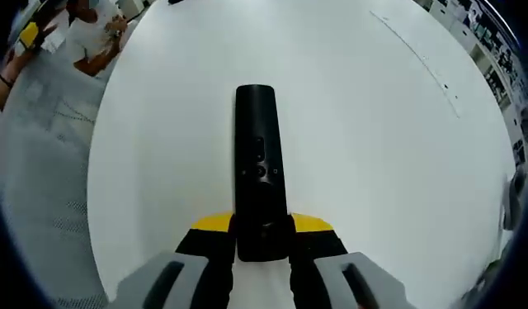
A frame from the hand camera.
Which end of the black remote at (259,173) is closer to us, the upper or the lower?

the lower end

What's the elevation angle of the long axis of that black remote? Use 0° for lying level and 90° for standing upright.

2°

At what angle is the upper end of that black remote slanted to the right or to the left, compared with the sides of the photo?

to the left by 3°

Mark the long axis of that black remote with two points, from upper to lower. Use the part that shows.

(254,85) and (264,261)

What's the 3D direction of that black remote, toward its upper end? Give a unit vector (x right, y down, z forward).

(-0.06, -0.96, 0.29)

